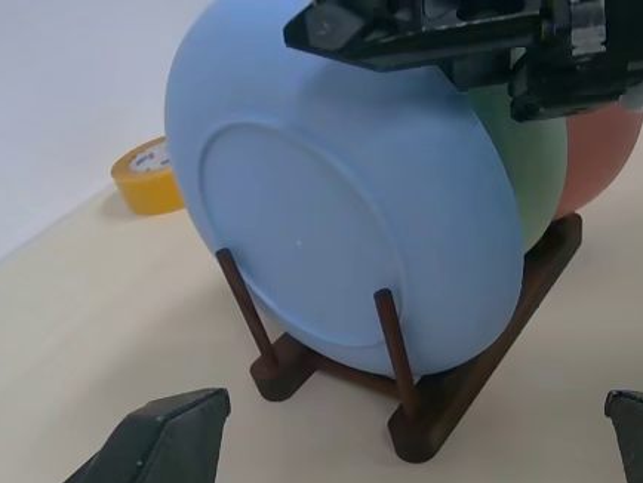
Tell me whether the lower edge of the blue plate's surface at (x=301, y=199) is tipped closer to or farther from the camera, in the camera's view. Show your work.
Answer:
Normal (right, down, forward): [-0.63, 0.51, -0.59]
Result: farther
